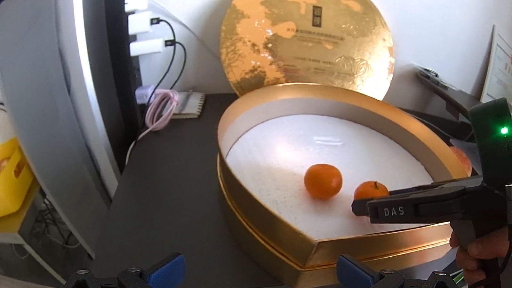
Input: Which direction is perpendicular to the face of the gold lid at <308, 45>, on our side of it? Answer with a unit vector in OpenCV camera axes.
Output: x=0.04, y=0.25, z=-0.97
